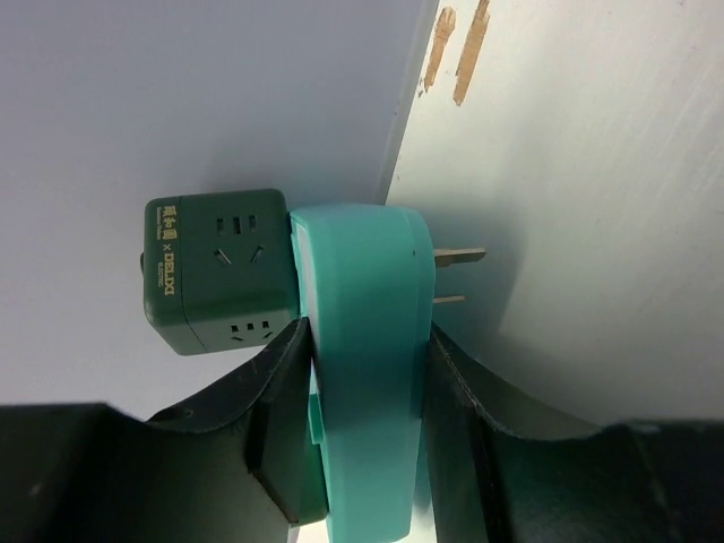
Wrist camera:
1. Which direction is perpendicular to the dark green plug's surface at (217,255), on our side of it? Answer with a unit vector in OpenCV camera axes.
[0.07, -0.37, -0.93]
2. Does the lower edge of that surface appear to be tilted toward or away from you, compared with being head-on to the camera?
toward
